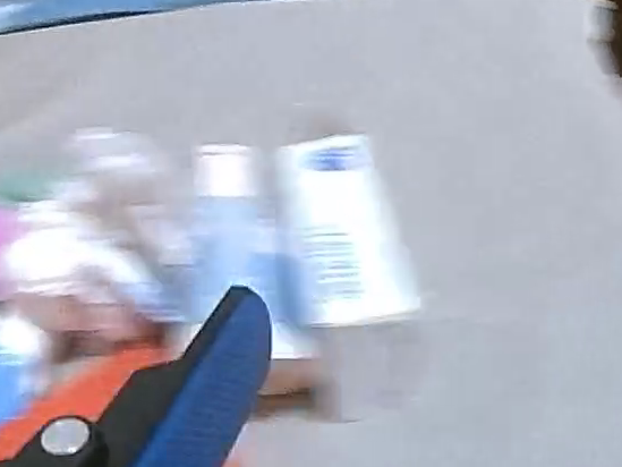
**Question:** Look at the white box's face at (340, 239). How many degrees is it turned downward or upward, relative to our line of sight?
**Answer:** 47 degrees upward.

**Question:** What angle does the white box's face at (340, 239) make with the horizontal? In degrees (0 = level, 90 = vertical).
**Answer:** 1 degree.

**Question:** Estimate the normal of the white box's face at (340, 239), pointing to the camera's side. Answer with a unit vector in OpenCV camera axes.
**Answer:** x=-0.15, y=-0.73, z=-0.66

